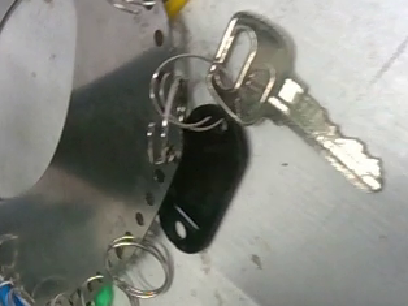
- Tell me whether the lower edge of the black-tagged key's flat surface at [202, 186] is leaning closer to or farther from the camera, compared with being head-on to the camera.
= Farther from the camera.
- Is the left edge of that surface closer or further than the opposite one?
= Further.
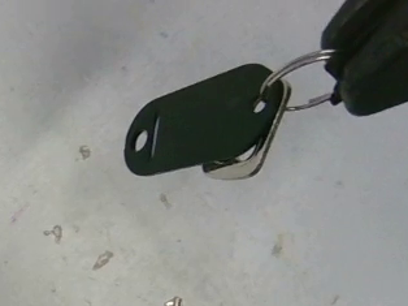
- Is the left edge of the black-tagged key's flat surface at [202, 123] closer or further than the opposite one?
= Further.
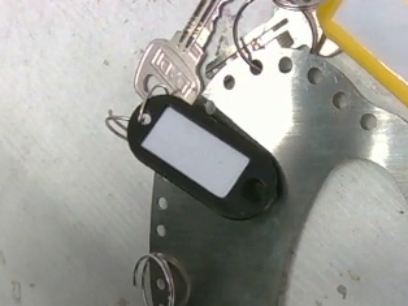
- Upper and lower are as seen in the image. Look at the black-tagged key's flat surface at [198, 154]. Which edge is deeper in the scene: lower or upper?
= The upper edge.
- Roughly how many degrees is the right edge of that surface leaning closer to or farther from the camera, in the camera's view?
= Closer to the camera by 9 degrees.
